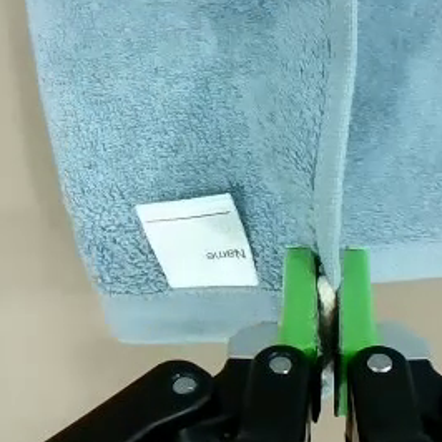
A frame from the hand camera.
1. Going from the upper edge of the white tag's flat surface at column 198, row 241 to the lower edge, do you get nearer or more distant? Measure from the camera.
More distant
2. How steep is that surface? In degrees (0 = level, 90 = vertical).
15 degrees
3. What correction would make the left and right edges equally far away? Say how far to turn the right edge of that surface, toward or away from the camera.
Turn it 12 degrees away from the camera
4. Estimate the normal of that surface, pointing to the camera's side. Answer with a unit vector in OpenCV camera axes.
x=-0.16, y=0.29, z=-0.94
